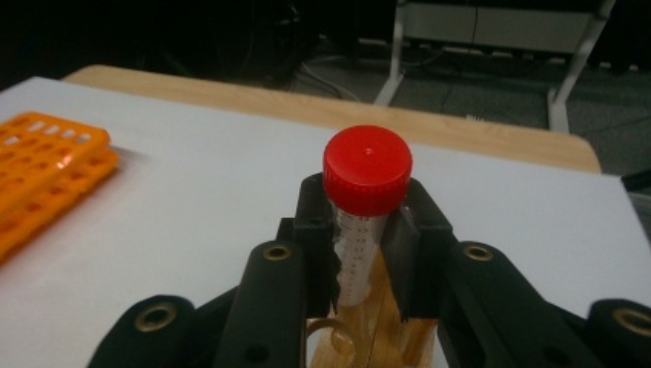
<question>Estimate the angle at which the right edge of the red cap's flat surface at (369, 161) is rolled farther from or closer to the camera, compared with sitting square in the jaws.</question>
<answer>1 deg farther from the camera</answer>
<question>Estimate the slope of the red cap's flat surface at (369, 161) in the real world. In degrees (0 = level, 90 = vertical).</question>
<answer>6 deg</answer>
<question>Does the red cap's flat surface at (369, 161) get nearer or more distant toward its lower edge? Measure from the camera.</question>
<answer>nearer</answer>
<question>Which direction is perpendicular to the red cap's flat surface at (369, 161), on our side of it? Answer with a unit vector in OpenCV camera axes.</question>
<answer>(0.03, -0.66, -0.75)</answer>
